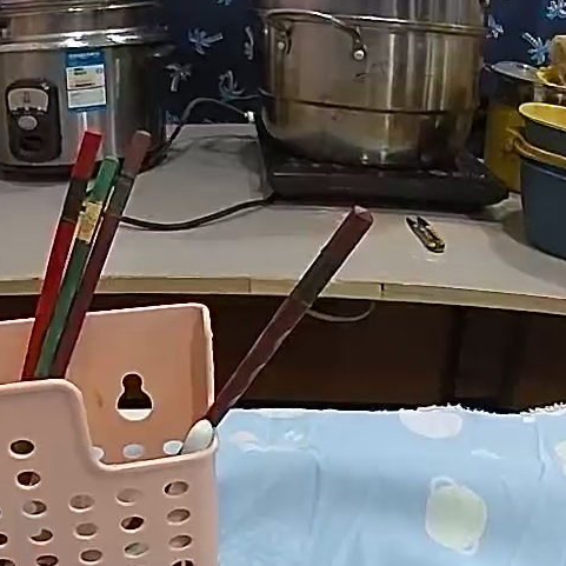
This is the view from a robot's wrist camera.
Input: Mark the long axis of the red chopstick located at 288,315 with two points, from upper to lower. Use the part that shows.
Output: 367,209 and 209,422
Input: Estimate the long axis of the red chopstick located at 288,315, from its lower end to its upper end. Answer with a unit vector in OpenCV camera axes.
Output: x=0.52, y=-0.73, z=-0.45
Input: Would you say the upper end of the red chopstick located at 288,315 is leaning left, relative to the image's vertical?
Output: no
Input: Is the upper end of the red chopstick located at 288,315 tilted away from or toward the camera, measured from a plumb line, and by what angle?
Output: 6° toward the camera
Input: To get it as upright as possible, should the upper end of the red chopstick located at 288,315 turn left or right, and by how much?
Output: turn it 31° left
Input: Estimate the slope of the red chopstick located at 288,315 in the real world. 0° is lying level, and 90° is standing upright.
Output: 59°
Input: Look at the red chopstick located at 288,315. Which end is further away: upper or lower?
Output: the lower end
